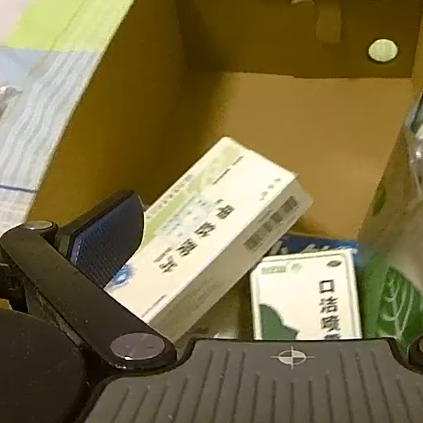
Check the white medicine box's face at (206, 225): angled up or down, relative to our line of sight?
up
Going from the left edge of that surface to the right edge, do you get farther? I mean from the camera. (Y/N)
N
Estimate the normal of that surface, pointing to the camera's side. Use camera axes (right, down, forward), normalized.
[-0.50, -0.58, -0.64]
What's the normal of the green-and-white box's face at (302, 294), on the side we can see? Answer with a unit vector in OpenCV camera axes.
[-0.23, -0.24, -0.94]
